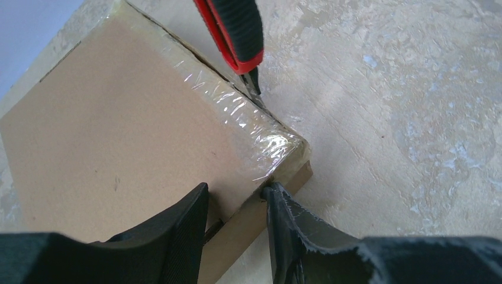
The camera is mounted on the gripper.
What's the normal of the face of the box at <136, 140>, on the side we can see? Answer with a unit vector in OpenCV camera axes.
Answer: (-0.31, -0.37, -0.87)
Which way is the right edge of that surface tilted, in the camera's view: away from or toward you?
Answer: toward me
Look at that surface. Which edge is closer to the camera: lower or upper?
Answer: the lower edge
